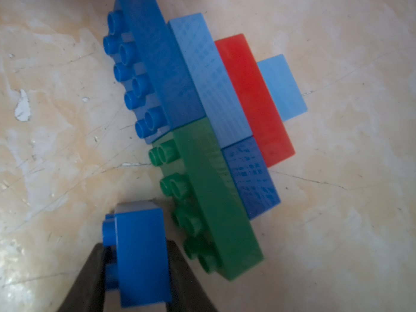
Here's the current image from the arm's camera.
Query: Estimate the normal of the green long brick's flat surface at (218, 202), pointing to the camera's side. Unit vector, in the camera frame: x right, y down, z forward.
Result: x=0.52, y=-0.10, z=-0.85
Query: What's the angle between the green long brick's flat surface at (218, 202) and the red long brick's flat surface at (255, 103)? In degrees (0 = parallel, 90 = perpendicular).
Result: 2 deg
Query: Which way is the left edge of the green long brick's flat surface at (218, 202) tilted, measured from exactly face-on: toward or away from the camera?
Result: toward
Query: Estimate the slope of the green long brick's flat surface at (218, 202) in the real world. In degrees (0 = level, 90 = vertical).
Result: 2 deg
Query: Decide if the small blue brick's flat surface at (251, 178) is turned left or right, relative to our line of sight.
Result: right
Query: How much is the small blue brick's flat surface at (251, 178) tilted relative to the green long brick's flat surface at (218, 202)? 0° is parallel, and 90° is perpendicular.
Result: 1 deg
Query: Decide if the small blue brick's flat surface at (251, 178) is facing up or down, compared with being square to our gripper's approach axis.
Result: up
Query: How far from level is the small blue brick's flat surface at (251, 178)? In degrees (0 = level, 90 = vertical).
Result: 2 deg
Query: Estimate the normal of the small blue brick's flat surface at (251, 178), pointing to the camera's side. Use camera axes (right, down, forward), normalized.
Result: x=0.53, y=-0.10, z=-0.84
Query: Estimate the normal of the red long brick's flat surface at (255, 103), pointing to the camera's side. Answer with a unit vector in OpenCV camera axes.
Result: x=0.50, y=-0.09, z=-0.86
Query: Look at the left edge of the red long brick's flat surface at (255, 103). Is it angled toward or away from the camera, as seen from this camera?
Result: toward
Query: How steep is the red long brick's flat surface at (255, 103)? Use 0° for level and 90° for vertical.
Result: 3 deg
